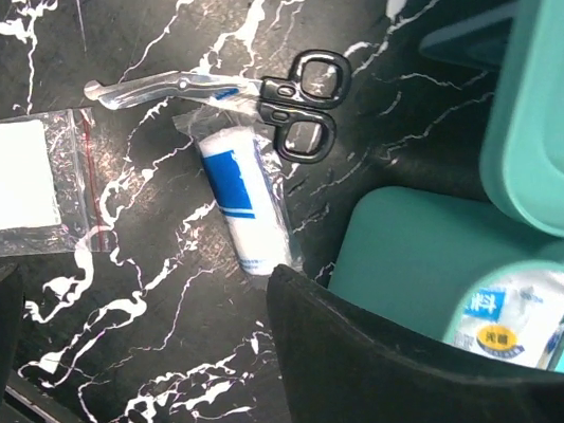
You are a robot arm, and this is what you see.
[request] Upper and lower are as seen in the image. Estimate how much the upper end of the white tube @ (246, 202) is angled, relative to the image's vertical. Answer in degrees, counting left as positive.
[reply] 18
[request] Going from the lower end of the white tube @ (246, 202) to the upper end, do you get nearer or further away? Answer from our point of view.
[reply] nearer
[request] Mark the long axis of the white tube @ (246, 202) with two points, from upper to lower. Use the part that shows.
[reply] (222, 130) and (270, 274)
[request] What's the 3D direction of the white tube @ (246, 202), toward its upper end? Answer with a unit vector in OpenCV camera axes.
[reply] [-0.27, -0.90, -0.35]
